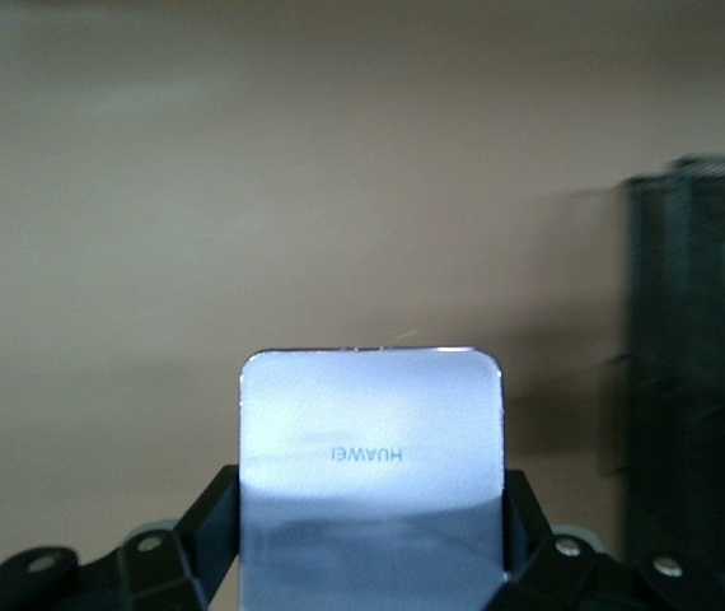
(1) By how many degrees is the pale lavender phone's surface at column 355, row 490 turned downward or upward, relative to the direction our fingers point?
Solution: 14° up
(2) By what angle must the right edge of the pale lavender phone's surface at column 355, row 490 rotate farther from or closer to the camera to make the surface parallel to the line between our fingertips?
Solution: Turn it 2° farther from the camera
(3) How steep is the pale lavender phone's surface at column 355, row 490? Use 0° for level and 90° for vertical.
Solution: 11°
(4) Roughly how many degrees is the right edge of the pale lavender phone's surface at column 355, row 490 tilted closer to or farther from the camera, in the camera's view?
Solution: 8° closer
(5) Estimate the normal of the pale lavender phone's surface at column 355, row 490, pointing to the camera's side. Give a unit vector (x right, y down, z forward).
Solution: x=-0.12, y=-0.13, z=-0.99
